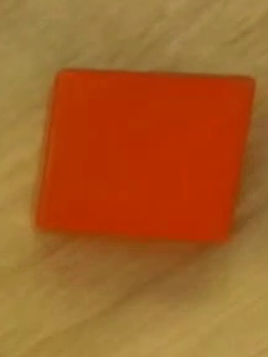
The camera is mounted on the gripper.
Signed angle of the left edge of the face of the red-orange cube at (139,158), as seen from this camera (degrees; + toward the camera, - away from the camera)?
6
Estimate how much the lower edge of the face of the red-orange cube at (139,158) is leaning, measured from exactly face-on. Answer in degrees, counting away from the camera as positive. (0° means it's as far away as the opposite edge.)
-3
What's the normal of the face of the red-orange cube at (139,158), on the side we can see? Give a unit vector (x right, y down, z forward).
(0.10, -0.04, -0.99)
